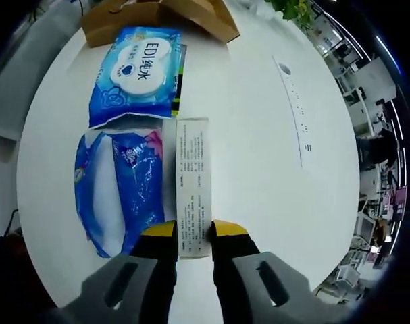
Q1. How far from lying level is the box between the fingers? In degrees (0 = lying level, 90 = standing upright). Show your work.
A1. Ends: upper <192, 119>; lower <194, 256>
Axis, lower to upper (right, down, forward): (-0.02, -0.99, 0.15)
Up: (0.26, -0.14, -0.96)
Result: 1 deg

